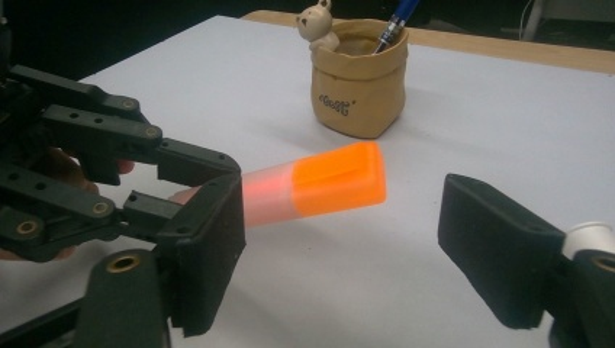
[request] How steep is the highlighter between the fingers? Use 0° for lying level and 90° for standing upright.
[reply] 18°.
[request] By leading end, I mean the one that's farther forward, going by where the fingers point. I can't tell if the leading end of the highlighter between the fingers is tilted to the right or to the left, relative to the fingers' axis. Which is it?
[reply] Left.
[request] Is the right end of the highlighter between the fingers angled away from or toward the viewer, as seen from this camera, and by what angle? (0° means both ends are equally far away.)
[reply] 25° toward.
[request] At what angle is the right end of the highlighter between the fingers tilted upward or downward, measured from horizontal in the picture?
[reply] 12° up.
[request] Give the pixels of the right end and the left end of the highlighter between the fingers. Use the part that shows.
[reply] (386, 170) and (240, 202)
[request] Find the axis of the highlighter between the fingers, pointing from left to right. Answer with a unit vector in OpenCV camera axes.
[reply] x=0.89, y=-0.21, z=-0.40
